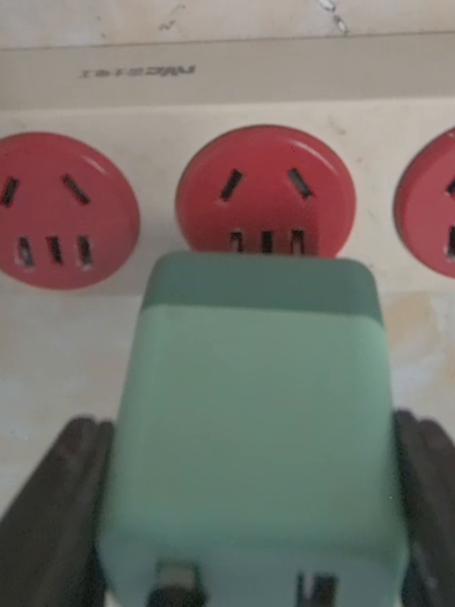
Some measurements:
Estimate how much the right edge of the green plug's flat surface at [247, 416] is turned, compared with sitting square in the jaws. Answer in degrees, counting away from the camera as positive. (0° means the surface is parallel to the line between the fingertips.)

2

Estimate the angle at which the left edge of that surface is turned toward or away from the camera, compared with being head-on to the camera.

Toward by 3°.

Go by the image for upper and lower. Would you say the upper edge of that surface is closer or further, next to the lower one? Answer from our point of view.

Further.

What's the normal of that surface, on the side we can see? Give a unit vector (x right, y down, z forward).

(0.03, -0.57, -0.82)

